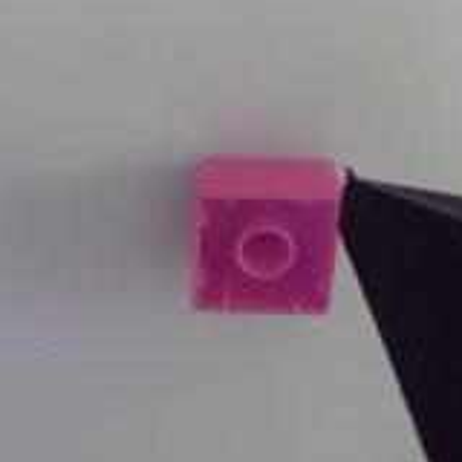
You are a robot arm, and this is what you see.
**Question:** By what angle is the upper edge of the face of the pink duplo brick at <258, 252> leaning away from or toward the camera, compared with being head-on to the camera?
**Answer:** 33 degrees toward the camera.

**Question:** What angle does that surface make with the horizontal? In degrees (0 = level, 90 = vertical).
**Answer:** 2 degrees.

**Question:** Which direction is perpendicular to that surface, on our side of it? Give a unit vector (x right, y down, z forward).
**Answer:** (-0.04, 0.51, -0.86)

